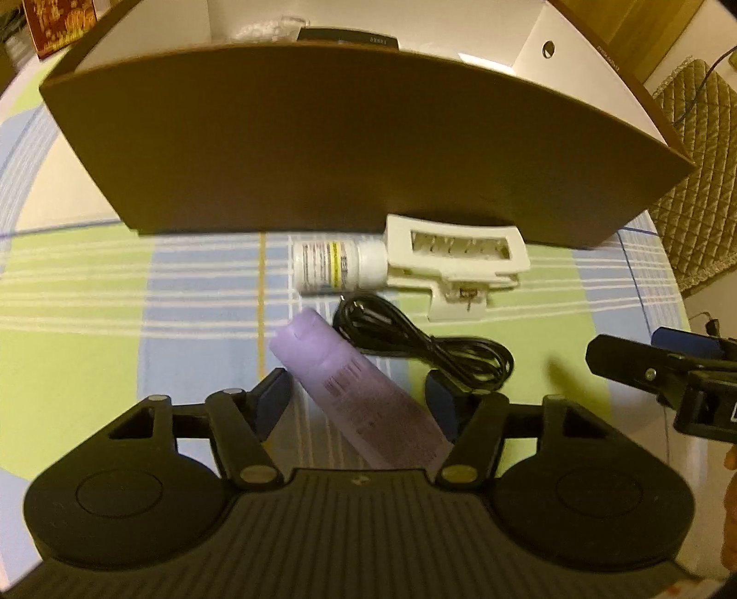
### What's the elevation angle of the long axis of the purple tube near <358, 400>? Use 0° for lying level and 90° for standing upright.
4 degrees

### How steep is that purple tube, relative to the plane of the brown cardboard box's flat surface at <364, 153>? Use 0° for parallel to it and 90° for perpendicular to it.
47 degrees

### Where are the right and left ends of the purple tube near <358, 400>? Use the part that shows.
<434, 472> and <285, 325>

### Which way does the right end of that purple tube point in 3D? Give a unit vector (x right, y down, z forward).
x=0.70, y=0.71, z=-0.06

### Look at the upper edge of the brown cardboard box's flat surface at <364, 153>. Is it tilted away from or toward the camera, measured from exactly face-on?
Toward the camera

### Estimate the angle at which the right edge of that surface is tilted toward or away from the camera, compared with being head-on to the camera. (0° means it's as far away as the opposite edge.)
4 degrees away from the camera

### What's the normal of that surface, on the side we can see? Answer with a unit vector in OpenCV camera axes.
x=0.06, y=0.95, z=-0.32

